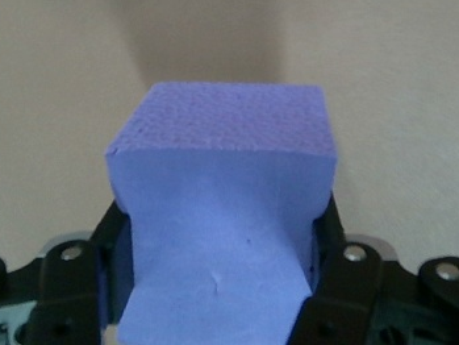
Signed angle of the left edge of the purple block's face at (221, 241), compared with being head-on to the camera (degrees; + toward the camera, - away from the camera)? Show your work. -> Normal (right, down, forward): (-0.08, 0.41, -0.91)
Result: -6
